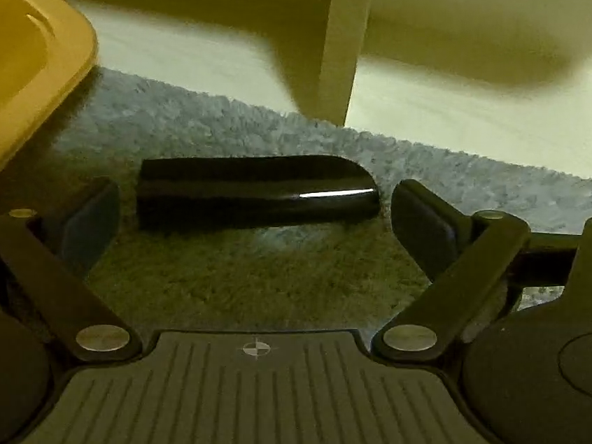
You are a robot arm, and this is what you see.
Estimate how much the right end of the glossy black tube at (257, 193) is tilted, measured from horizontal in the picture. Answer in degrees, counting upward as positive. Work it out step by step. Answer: Ends: right (379, 186); left (135, 195)
Result: 2
